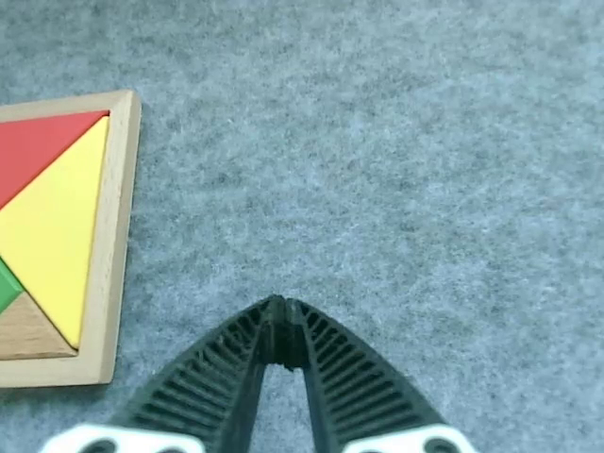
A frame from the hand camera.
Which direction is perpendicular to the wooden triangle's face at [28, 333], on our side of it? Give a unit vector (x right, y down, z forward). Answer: x=-0.14, y=-0.29, z=-0.95
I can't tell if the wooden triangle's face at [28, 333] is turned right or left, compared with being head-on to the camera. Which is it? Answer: Left.
